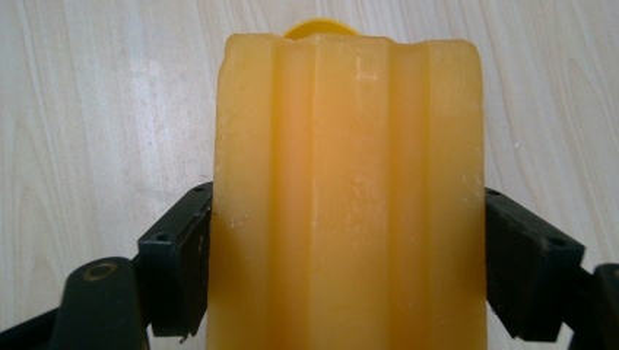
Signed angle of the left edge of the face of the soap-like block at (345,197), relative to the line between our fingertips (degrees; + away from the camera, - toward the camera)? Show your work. Normal (right, down, forward): x=-0.01, y=-0.07, z=-1.00
Line between the fingertips: x=1.00, y=0.01, z=0.01
Result: 1
